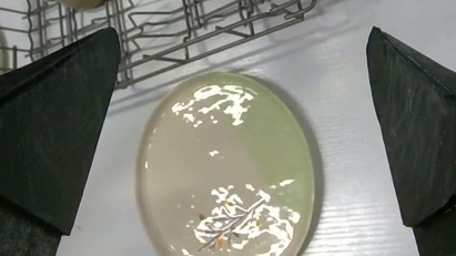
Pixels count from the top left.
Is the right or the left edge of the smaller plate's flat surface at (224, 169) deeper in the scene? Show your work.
Normal (right, down, forward): (-0.49, 0.04, -0.87)
Result: left

